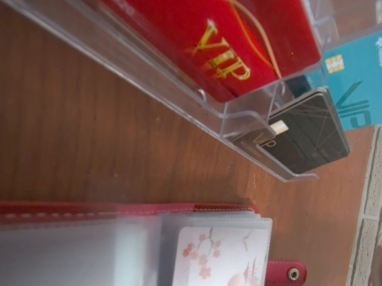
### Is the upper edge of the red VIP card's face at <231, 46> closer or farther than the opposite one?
Closer

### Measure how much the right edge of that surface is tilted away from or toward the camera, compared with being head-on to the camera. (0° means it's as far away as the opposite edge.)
0 deg

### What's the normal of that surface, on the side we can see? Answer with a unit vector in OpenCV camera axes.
(-0.04, 0.90, -0.43)

